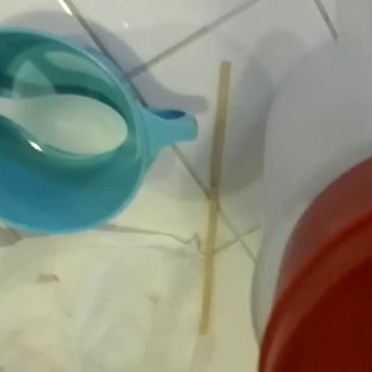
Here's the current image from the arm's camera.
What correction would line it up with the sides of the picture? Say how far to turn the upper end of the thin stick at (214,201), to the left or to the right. turn it to the left by 4°
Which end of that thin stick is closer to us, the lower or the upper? the upper end
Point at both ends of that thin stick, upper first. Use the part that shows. (224,60) and (203,334)
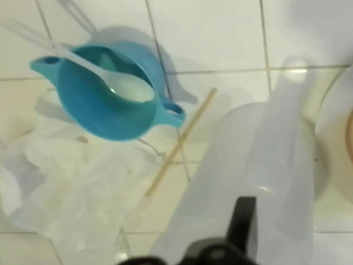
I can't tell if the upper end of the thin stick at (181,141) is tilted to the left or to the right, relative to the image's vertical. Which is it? to the right
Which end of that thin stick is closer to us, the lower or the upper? the upper end
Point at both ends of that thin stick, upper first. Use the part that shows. (215,87) and (146,196)
